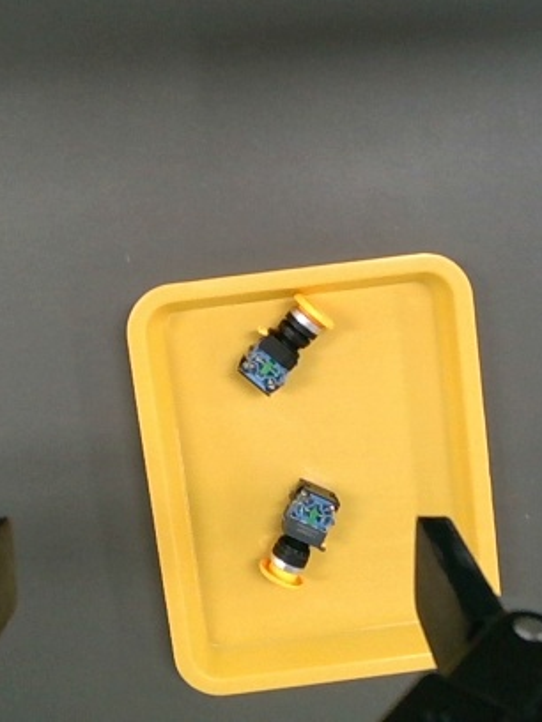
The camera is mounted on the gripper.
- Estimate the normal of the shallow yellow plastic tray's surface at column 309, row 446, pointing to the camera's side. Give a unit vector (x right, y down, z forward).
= [0.03, 0.18, -0.98]
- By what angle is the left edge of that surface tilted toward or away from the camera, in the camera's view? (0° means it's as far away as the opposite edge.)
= 5 degrees toward the camera.
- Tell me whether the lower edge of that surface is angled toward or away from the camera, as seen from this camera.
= Away from the camera.
